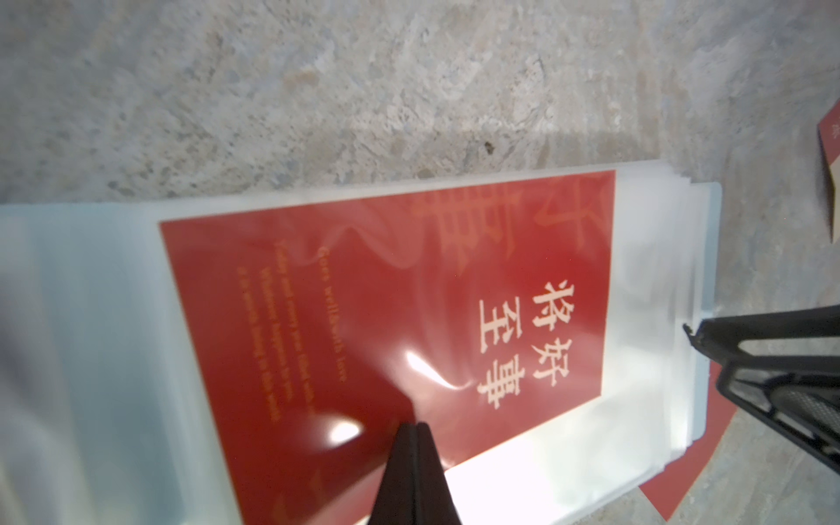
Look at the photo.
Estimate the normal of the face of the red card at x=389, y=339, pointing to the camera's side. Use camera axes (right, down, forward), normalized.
(0.37, 0.09, -0.93)

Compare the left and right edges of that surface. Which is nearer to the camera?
the left edge

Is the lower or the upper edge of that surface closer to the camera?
the upper edge

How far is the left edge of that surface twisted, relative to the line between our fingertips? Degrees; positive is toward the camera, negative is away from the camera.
20

